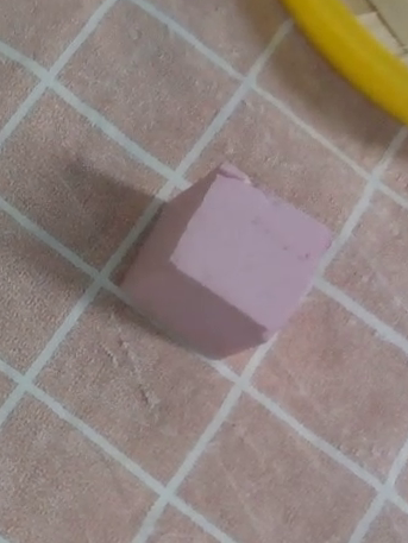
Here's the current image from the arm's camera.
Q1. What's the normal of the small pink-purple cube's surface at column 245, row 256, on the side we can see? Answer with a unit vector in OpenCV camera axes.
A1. [0.44, -0.26, -0.86]

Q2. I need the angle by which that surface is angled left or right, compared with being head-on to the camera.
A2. 29 deg right

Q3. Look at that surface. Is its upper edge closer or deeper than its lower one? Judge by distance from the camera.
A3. deeper

